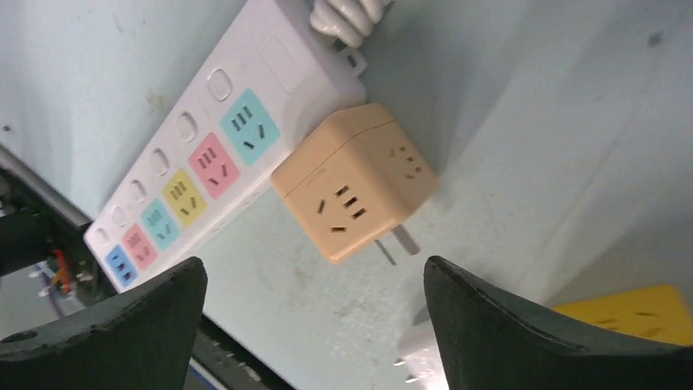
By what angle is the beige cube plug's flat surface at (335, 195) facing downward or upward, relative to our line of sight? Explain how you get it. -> Normal (right, down, forward): (-0.45, 0.23, -0.86)
Result: Downward by 15°.
